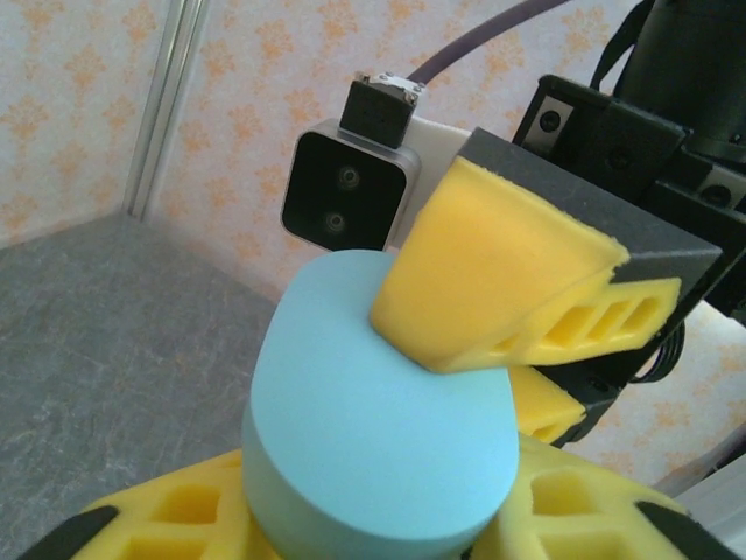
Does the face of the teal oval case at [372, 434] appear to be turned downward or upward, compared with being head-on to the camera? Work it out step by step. Normal (right, down, forward): x=0.26, y=-0.73, z=-0.63
Result: up
